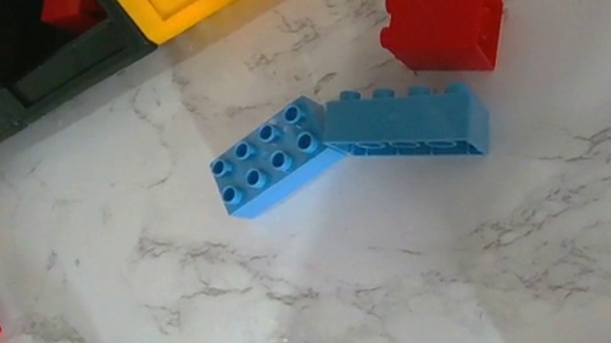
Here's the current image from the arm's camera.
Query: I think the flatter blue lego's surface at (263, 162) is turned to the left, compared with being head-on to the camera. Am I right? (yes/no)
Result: Yes
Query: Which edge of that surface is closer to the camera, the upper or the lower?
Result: Lower
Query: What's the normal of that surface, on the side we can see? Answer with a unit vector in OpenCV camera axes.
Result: [-0.50, -0.16, -0.85]
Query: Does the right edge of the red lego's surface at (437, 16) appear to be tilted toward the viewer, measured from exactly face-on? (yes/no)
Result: Yes
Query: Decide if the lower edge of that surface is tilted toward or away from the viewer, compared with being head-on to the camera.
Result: Toward
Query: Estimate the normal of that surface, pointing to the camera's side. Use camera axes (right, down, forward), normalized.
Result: [-0.51, -0.12, -0.85]
